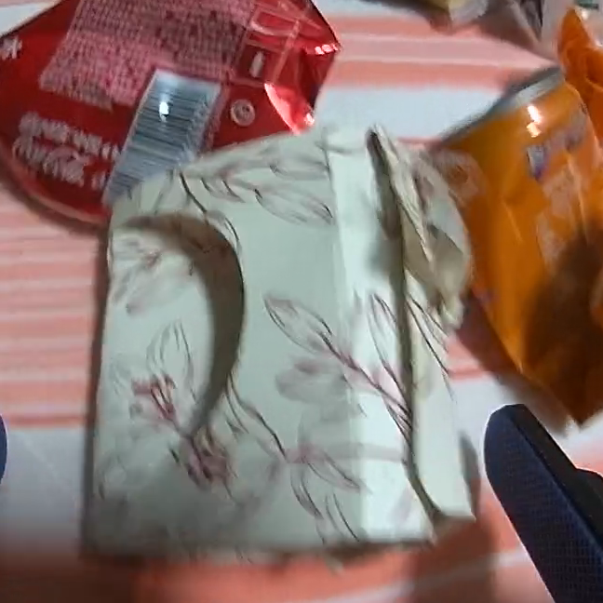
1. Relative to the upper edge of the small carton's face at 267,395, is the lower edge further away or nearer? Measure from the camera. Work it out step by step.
Normal (right, down, forward): [-0.31, -0.33, -0.89]
Result: Nearer
